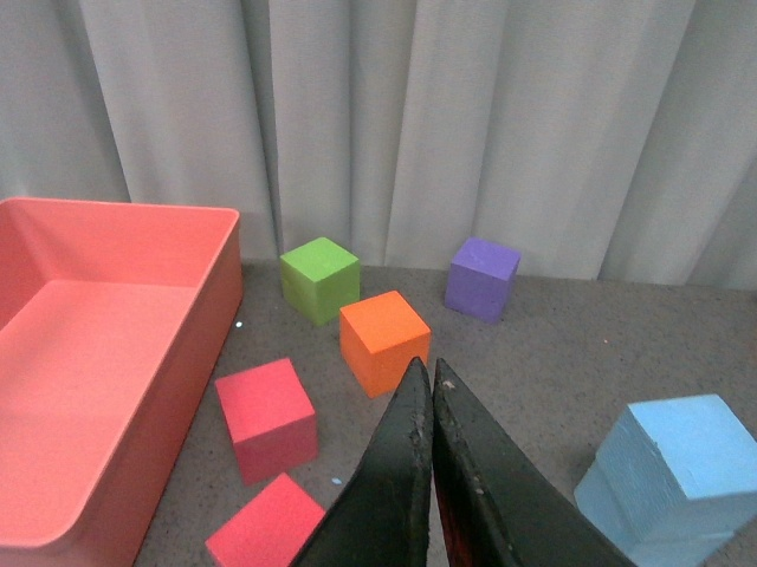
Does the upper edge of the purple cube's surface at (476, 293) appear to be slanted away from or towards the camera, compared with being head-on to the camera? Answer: Towards
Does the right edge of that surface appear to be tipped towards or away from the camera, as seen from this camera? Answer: Towards
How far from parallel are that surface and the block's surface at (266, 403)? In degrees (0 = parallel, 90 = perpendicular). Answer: 90°
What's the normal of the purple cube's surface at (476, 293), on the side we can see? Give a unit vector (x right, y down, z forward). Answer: (-0.50, 0.50, -0.70)
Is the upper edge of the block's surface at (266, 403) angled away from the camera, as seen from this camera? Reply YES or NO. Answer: YES
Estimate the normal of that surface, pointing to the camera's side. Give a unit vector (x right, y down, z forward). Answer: (0.04, -0.80, -0.60)
